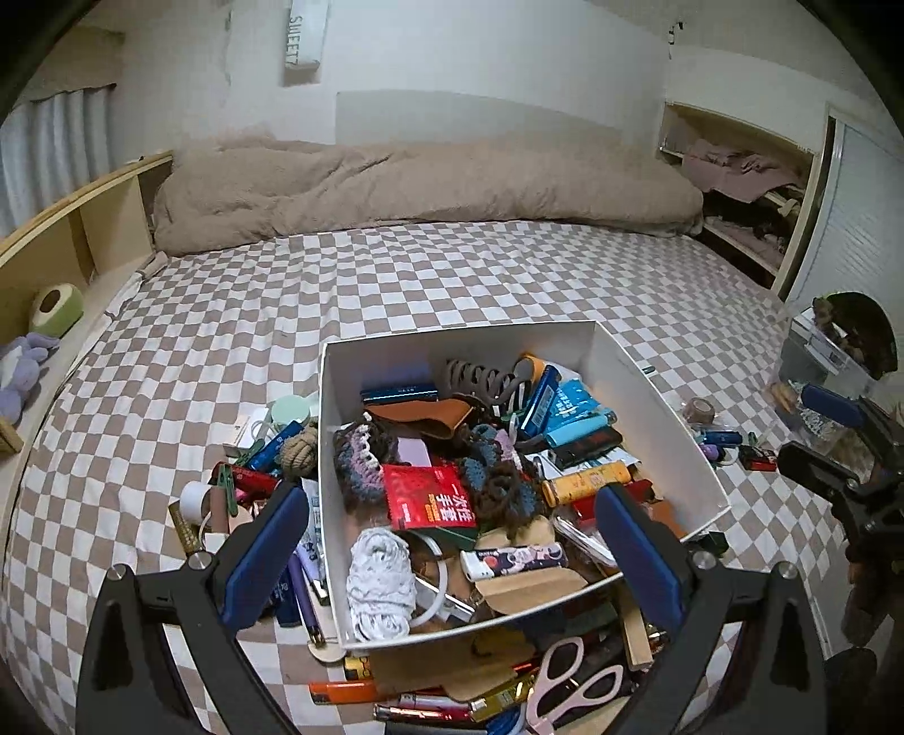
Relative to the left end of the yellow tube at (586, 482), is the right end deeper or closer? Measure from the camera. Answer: Deeper
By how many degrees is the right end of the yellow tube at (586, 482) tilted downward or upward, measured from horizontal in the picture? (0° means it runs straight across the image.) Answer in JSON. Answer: {"direction": "up", "degrees": 20}
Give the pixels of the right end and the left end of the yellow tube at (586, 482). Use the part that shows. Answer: (627, 466) and (544, 497)
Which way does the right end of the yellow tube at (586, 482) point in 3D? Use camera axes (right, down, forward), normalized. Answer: (0.96, -0.16, 0.24)
